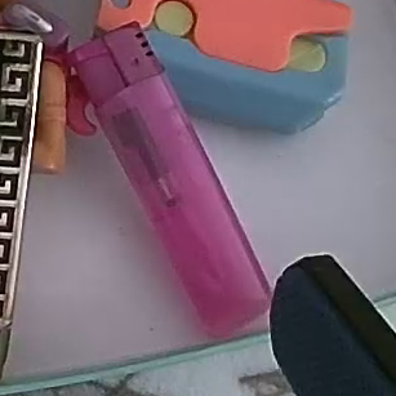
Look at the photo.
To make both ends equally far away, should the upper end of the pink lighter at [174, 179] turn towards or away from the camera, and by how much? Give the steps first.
Ends: upper [99, 32]; lower [245, 327]
Axis, lower to upper (right, down, forward): x=-0.44, y=-0.87, z=-0.21
Result: turn it away from the camera by 10°

